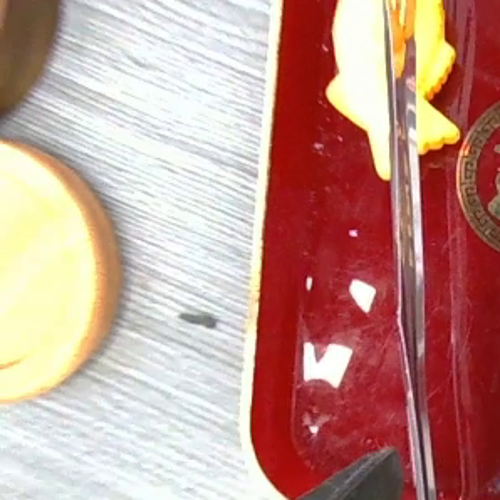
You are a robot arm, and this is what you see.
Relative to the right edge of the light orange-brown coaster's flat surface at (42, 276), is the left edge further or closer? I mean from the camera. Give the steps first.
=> Normal (right, down, forward): [-0.50, -0.11, -0.86]
Result: further
